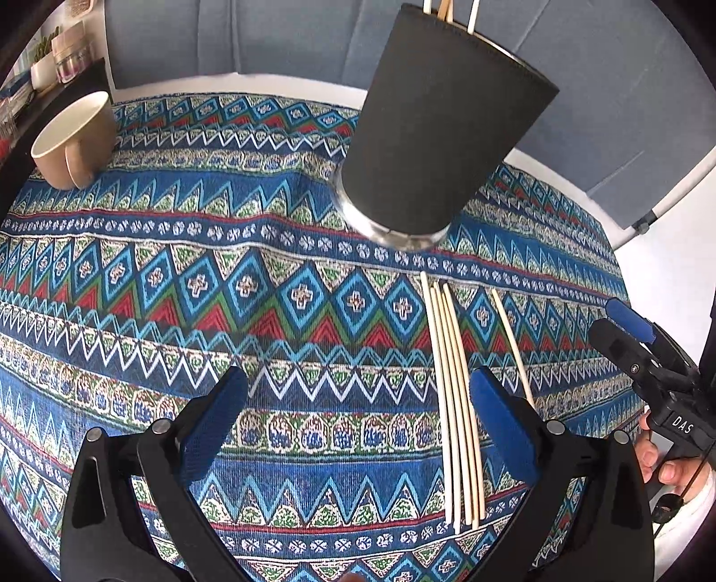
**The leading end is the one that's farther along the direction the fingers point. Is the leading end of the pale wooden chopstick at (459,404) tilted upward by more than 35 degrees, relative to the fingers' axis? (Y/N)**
Y

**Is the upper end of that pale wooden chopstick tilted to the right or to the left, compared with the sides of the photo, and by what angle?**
7 degrees left.

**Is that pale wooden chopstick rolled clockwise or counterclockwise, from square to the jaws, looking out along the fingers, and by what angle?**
8 degrees CCW.

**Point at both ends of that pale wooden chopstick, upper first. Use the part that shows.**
(437,282) and (468,524)

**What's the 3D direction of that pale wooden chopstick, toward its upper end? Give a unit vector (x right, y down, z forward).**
x=-0.11, y=-0.92, z=0.37

